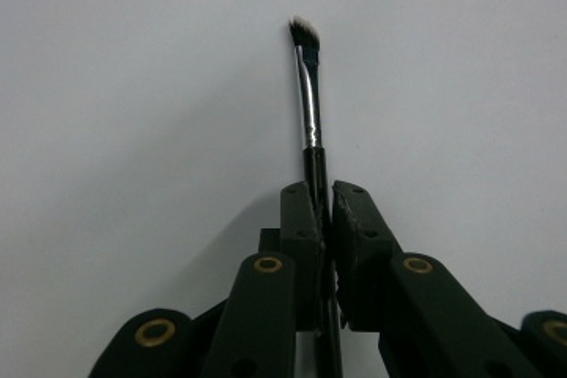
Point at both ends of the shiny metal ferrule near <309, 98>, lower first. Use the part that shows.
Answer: <313, 147> and <306, 45>
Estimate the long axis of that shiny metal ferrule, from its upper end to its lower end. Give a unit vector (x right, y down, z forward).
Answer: [0.04, 0.97, -0.25]
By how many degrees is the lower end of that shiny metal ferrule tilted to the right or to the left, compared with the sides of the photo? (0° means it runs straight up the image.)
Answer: right by 4°
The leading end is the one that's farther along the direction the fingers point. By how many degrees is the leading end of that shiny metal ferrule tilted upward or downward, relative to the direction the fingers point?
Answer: up by 58°
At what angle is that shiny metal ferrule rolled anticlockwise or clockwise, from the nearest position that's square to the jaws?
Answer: anticlockwise by 3°
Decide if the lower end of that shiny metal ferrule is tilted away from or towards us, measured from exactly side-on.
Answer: towards
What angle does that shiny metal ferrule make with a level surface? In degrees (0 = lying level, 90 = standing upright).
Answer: 0°
